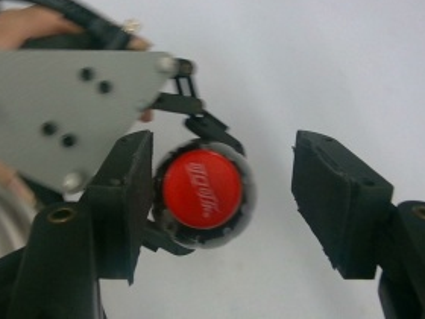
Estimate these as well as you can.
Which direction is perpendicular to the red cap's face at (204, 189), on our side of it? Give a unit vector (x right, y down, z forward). x=0.07, y=0.05, z=-1.00
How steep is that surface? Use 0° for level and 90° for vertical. 9 degrees.
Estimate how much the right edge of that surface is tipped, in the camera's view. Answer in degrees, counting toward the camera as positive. -2
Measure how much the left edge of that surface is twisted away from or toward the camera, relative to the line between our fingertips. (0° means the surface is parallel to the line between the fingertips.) 0 degrees.
